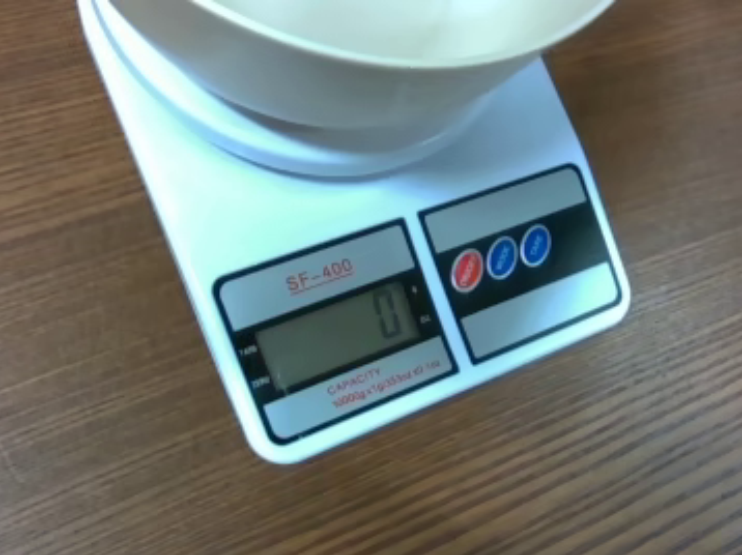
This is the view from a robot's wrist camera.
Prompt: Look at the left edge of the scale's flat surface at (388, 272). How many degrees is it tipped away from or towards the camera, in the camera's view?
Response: Towards by 18°.

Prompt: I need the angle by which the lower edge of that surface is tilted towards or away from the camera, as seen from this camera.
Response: Towards by 12°.

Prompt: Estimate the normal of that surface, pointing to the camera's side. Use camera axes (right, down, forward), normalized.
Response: [0.27, -0.19, -0.94]

